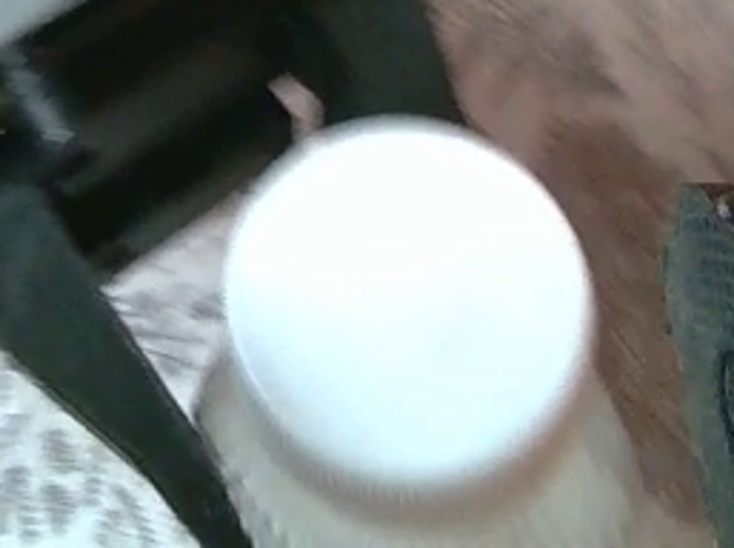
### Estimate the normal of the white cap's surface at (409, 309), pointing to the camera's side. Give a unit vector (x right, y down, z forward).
[-0.03, -0.34, -0.94]

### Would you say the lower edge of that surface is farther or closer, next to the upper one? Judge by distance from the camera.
Closer.

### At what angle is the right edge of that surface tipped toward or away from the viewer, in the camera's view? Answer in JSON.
{"direction": "none", "degrees": 0}

